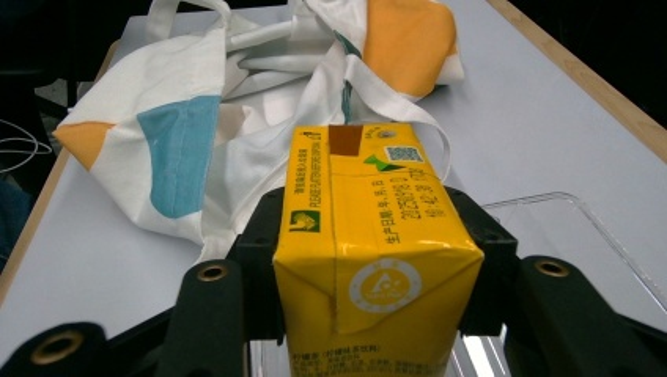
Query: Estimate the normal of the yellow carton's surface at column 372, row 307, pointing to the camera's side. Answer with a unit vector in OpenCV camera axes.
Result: (0.05, 0.47, -0.88)
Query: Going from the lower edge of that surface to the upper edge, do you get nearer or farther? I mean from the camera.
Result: nearer
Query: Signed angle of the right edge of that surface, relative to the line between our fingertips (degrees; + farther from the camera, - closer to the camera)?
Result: 2
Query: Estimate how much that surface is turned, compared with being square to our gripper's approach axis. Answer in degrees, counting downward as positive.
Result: 11
